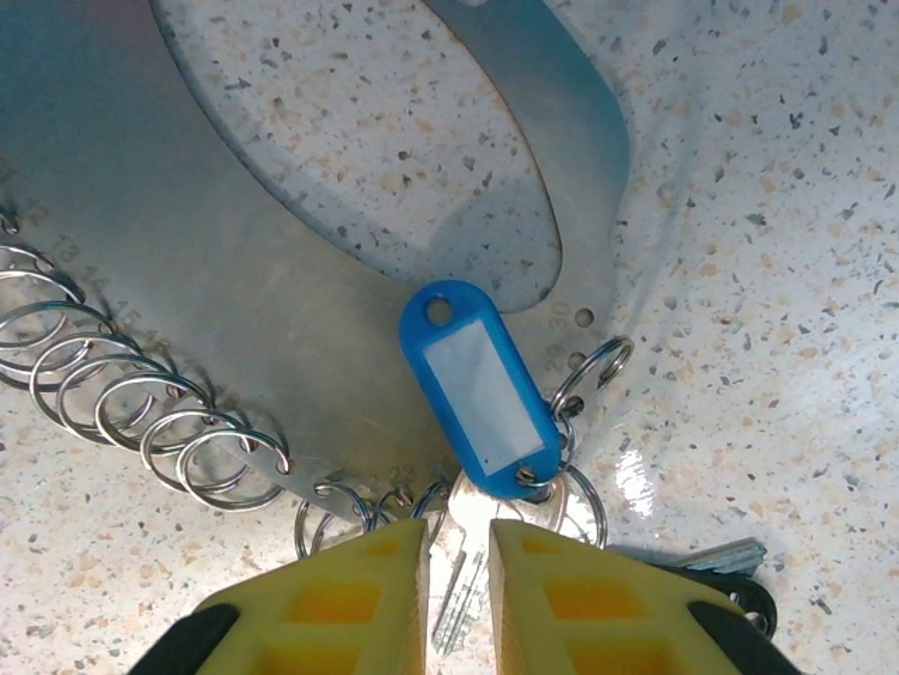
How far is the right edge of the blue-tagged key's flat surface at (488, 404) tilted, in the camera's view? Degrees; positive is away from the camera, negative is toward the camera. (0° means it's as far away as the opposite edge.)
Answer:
-3
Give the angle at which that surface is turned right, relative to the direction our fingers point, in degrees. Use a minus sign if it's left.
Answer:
-6
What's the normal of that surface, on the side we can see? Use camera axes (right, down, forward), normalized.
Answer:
[-0.12, 0.02, -0.99]
